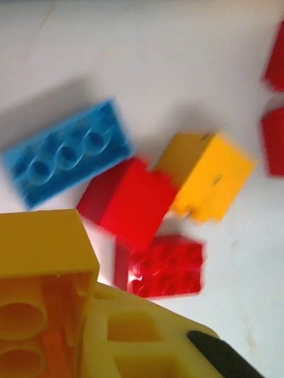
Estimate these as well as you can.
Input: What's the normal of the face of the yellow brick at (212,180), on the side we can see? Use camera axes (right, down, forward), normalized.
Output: [0.52, 0.16, -0.84]
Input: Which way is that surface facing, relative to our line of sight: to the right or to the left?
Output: right
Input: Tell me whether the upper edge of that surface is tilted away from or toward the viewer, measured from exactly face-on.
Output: toward
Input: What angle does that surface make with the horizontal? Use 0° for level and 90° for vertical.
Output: 0°
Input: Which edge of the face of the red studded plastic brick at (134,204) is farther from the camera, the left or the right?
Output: right
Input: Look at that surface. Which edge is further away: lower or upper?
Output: lower
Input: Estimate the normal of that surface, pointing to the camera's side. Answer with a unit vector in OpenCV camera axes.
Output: [0.52, 0.15, -0.84]
